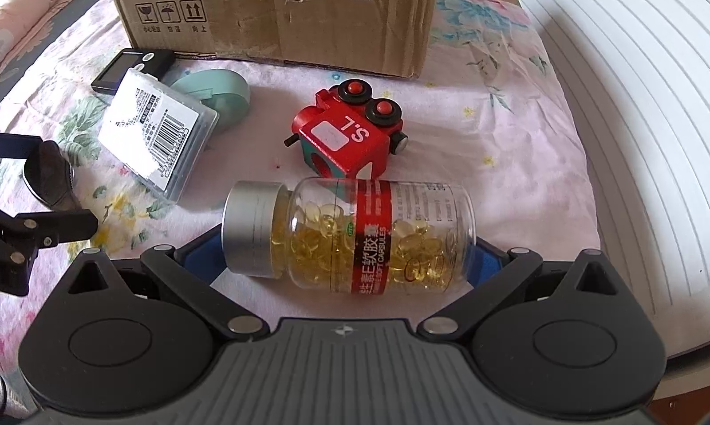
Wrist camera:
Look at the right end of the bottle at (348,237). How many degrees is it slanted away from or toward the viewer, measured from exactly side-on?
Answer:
1 degree toward.
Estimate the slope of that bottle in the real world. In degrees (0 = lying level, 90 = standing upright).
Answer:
1 degree.
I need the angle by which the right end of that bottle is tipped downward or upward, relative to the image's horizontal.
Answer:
3 degrees down.
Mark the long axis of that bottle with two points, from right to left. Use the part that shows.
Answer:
(475,239) and (222,227)
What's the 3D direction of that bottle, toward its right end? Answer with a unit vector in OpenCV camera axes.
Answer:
(1.00, 0.05, 0.00)
